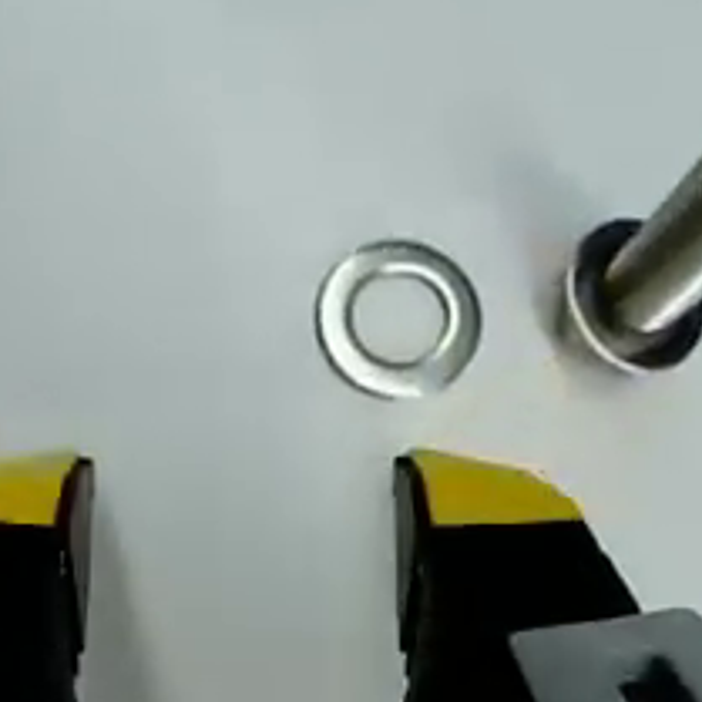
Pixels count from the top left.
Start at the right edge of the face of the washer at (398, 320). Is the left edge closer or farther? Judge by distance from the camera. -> closer
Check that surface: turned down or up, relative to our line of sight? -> up
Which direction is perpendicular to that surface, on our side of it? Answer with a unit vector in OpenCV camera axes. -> [0.09, -0.29, -0.95]
